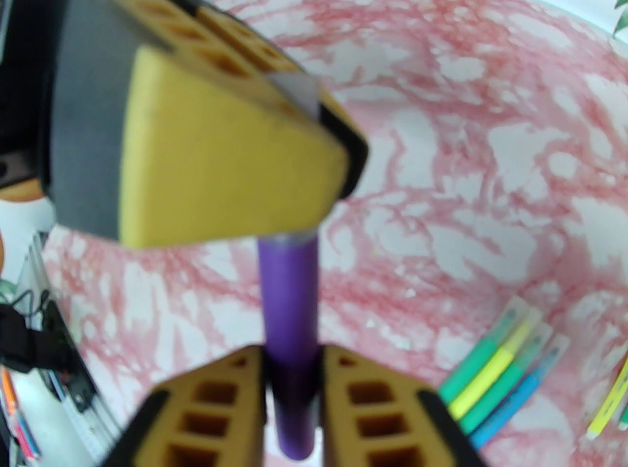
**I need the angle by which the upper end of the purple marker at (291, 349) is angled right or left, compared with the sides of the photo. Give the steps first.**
Ends: upper (285, 232); lower (298, 460)
Result: 3 deg left.

